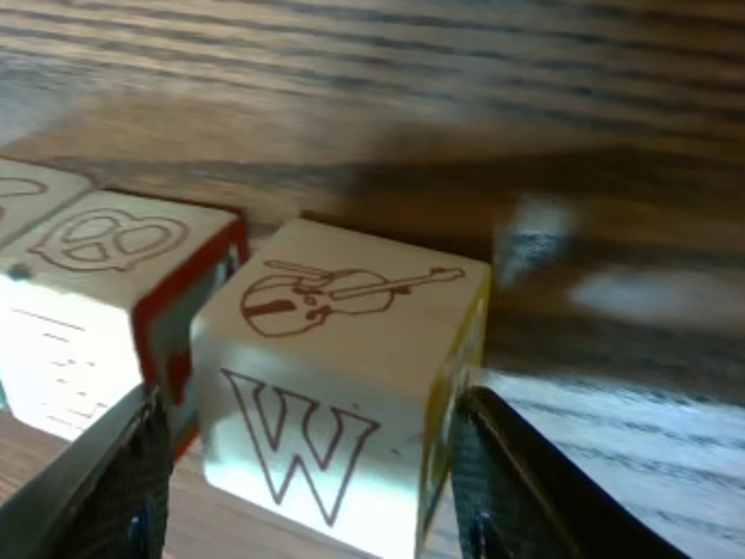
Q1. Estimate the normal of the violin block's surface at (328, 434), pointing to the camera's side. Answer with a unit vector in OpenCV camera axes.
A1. (-0.32, 0.47, -0.82)

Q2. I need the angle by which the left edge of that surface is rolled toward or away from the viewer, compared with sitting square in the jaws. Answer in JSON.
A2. {"direction": "away", "degrees": 23}

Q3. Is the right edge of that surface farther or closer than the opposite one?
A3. closer

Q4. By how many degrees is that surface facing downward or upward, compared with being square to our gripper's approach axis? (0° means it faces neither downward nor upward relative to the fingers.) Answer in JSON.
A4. {"direction": "up", "degrees": 3}

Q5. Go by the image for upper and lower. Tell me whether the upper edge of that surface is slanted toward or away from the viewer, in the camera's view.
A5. toward

